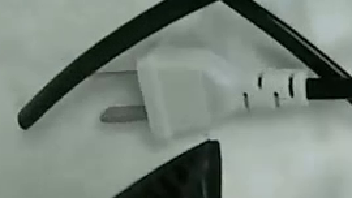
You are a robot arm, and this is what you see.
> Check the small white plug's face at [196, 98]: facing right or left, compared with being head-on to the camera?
Left
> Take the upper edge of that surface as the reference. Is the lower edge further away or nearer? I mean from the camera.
Further away
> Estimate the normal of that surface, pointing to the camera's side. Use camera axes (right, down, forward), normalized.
x=-0.36, y=0.30, z=-0.88
